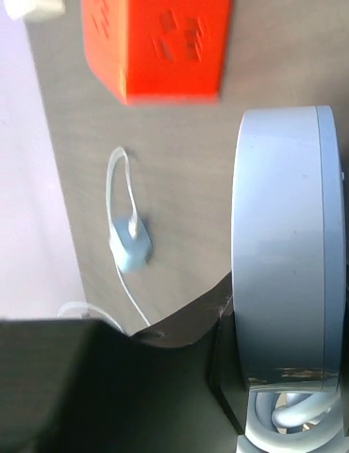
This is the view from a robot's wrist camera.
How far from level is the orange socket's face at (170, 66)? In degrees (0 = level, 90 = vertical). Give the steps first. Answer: Normal (right, down, forward): x=0.43, y=0.58, z=-0.69
Up: x=-0.90, y=0.22, z=-0.38
Result: 89 deg
